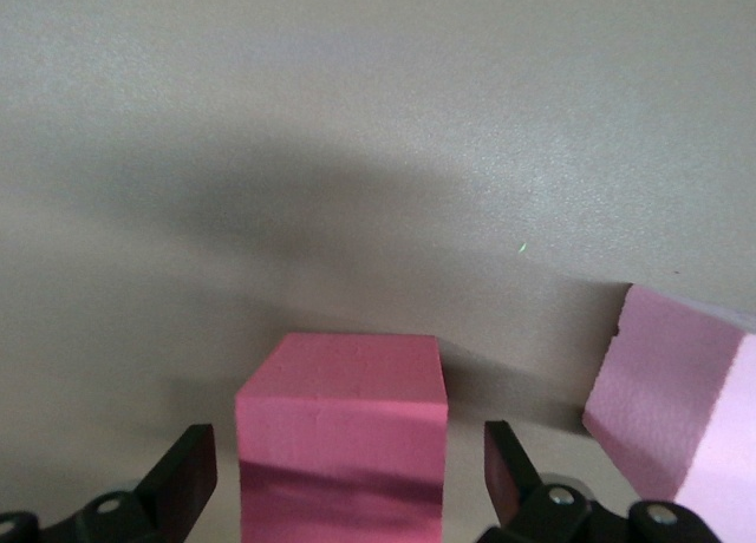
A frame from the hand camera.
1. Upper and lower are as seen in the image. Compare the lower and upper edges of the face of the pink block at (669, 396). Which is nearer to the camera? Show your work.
Normal (right, down, forward): (-0.96, -0.27, -0.01)
Result: lower
